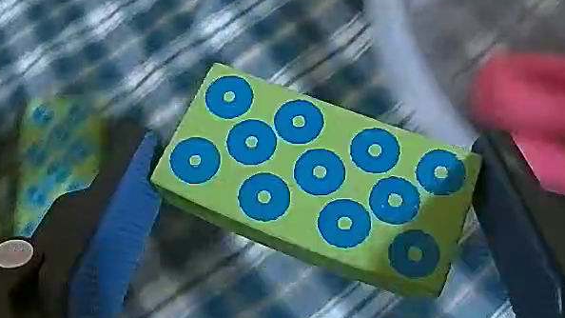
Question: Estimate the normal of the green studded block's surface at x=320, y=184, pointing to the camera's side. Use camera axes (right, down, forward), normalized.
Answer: x=-0.04, y=-0.33, z=-0.94

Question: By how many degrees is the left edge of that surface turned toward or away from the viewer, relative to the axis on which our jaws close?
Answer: Away by 1 degree.

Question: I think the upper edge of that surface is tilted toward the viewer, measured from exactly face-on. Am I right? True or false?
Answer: False.

